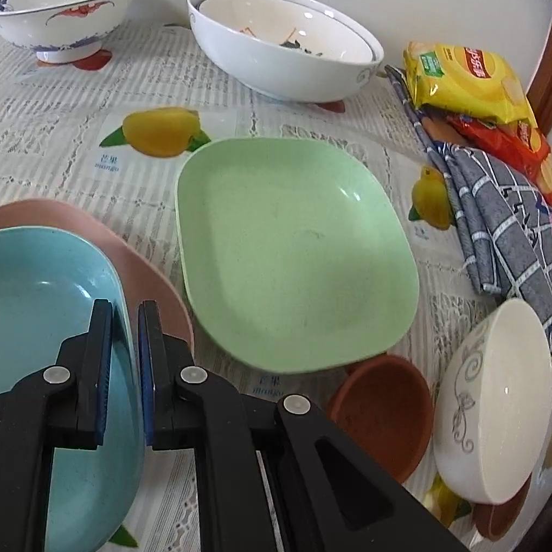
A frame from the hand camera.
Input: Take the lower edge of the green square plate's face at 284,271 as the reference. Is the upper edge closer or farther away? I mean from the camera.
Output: Farther away
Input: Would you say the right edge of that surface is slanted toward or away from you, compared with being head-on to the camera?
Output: Away from me
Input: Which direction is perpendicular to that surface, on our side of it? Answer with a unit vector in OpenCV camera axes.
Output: [0.31, -0.42, -0.85]
